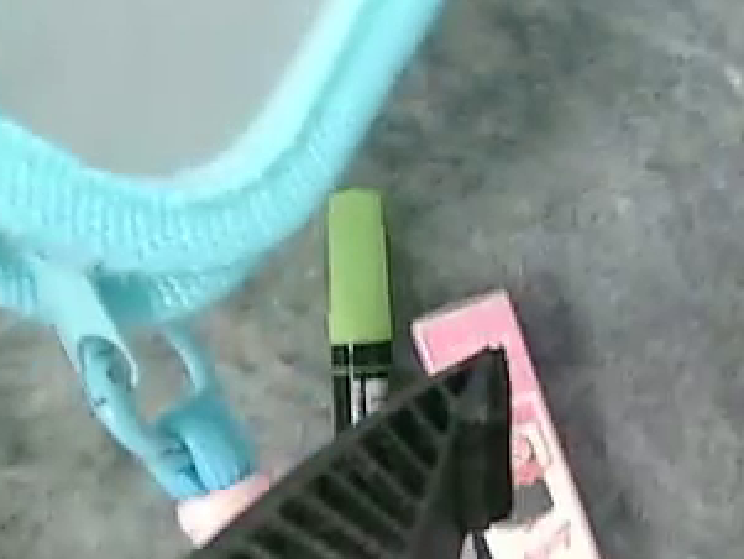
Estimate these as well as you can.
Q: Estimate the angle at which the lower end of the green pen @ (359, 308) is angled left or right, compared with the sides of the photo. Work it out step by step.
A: Ends: lower (364, 430); upper (354, 189)
Result: Right by 2°.
